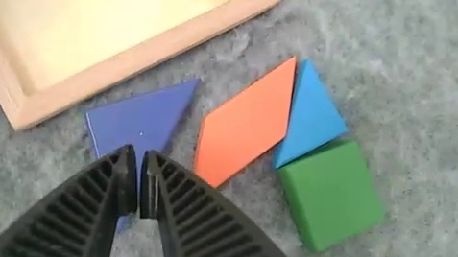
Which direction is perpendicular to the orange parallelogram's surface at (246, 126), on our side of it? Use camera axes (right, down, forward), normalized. (0.29, -0.08, -0.95)
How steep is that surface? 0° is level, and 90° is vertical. 2°.
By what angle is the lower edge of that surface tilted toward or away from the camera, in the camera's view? Toward by 5°.
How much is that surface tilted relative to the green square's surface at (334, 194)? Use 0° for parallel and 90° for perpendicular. 1°.
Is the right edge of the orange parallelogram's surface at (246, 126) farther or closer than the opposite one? Farther.
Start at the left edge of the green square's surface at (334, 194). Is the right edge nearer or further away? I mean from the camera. Further away.
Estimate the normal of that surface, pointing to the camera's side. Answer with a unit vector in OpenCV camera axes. (0.31, -0.07, -0.95)
